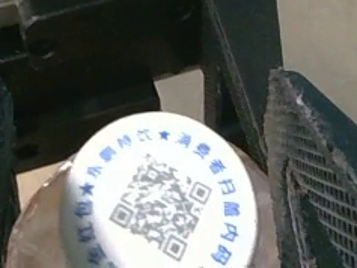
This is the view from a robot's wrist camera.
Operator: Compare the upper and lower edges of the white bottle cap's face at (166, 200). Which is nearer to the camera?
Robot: Lower.
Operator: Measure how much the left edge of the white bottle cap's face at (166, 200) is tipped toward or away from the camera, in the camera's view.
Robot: 1° toward.
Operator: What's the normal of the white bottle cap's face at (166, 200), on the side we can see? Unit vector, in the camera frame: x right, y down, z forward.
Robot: [0.03, -0.40, -0.91]
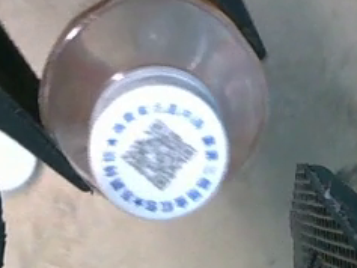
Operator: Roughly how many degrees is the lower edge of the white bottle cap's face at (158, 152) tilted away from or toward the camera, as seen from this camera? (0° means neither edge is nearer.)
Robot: 19° away.
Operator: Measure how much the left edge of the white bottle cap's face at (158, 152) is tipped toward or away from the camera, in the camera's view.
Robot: 1° toward.
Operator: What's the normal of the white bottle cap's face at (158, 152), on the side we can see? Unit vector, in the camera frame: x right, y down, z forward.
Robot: [0.05, 0.30, -0.95]
